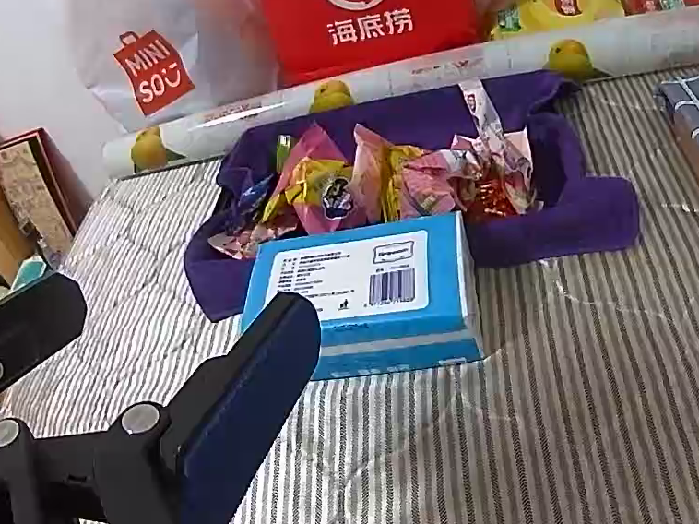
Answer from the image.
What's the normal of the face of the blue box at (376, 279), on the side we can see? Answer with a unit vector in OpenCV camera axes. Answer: [-0.34, -0.62, -0.71]
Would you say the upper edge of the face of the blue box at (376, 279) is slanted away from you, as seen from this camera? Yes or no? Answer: yes
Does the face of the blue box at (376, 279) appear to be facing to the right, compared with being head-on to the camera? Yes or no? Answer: no
